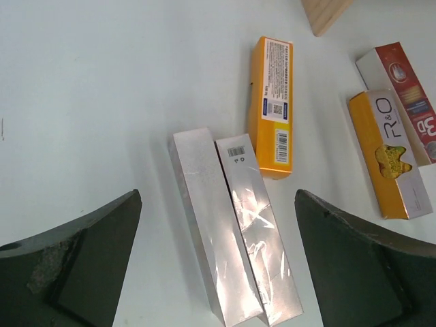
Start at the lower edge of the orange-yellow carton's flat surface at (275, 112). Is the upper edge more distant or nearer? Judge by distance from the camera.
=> More distant.
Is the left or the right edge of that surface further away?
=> Right.
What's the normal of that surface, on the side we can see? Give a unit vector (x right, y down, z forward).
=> x=0.23, y=-0.24, z=-0.94
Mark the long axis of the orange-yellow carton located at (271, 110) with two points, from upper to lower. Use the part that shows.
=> (268, 36) and (274, 178)
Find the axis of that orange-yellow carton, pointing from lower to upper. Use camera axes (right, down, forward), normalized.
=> x=0.02, y=-0.96, z=0.27
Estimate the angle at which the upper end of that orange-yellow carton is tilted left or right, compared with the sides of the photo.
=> Left by 2 degrees.
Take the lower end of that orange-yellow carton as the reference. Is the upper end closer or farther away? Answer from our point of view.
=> Farther away.
